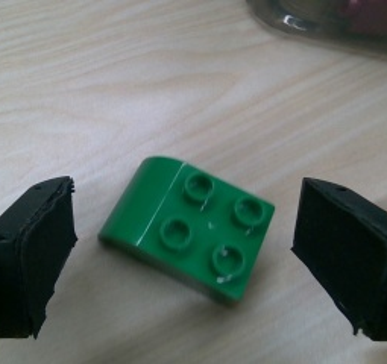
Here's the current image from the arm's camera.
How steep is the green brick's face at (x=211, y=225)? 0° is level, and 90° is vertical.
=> 8 degrees
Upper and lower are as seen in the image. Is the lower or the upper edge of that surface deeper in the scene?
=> upper
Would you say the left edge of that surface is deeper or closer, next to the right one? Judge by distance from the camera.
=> closer
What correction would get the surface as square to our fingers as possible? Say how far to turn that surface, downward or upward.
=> turn it 35 degrees down
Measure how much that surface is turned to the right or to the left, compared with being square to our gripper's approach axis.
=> 9 degrees right
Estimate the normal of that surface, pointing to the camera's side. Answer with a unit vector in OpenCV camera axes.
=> (0.24, -0.30, -0.93)
